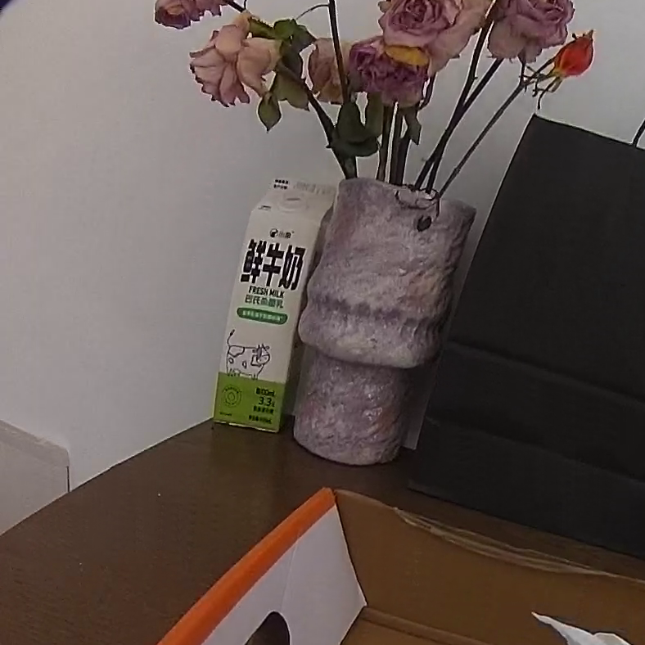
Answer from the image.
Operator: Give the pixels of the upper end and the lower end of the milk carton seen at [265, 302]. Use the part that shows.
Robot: [296, 179] and [245, 428]
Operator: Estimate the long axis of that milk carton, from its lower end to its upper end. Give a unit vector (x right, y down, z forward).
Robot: x=0.18, y=-0.98, z=-0.13
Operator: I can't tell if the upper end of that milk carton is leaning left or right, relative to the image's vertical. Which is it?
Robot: right
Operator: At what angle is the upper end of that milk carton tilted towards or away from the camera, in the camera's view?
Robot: 7 deg towards
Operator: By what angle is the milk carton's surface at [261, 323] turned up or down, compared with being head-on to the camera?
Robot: 6 deg down
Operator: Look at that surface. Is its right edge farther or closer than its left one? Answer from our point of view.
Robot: closer
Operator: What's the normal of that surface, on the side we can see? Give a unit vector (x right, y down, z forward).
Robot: x=-0.19, y=0.10, z=-0.98
